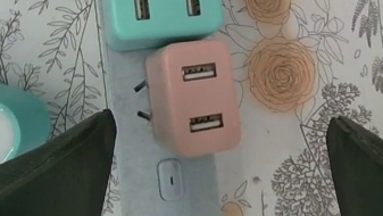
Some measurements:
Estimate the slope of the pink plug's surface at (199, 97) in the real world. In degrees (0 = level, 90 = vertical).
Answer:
5°
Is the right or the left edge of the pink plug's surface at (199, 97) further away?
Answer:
Right
